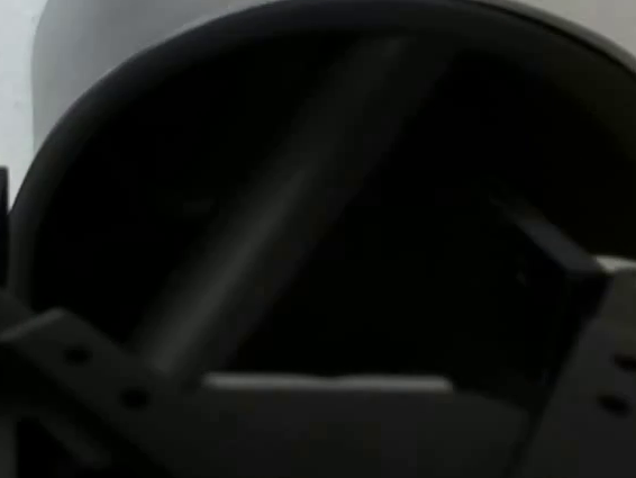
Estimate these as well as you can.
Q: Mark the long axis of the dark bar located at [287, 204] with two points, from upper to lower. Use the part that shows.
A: [416, 29] and [161, 375]
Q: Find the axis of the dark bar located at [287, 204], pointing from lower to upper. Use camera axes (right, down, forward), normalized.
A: (0.58, -0.78, -0.23)
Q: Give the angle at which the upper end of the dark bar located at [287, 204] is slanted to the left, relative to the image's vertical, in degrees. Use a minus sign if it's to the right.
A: -36
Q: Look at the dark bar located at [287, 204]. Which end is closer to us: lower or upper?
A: upper
